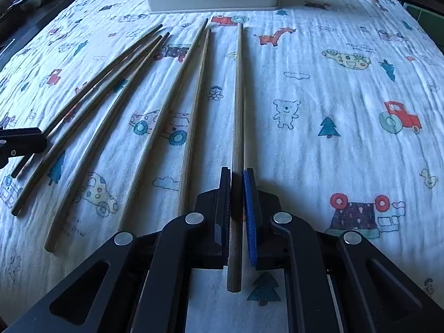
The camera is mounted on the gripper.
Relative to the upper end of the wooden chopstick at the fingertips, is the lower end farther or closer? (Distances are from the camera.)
closer
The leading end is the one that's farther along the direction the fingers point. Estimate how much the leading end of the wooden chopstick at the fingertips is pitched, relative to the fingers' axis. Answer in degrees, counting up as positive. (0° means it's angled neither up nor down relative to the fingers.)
36
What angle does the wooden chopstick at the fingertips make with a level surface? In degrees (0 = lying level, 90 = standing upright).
0°
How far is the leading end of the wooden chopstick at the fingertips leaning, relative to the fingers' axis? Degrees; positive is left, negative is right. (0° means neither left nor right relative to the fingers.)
-2
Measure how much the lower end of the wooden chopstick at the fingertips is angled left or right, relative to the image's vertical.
left by 1°
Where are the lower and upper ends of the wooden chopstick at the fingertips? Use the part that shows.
(234, 292) and (240, 23)
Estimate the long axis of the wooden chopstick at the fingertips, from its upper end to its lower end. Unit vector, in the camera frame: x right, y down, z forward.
[-0.05, 0.89, -0.45]
